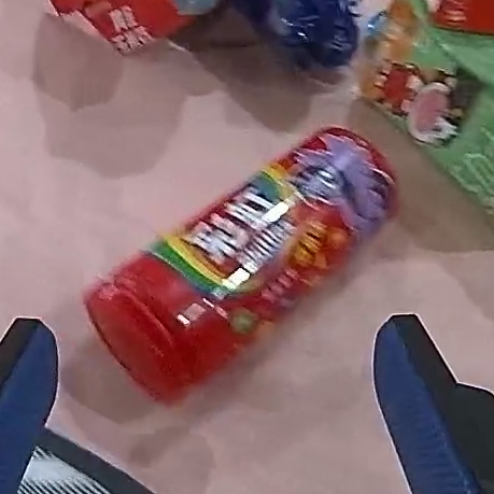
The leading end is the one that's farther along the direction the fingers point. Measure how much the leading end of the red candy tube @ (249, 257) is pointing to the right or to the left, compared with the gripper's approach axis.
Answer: Right by 49°
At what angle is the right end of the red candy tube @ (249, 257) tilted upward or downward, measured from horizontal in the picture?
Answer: Up by 39°
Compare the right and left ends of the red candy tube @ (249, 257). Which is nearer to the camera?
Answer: Left
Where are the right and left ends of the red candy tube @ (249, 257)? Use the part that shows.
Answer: (378, 149) and (117, 361)
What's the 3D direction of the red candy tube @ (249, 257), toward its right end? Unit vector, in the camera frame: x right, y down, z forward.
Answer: [0.68, -0.55, 0.48]
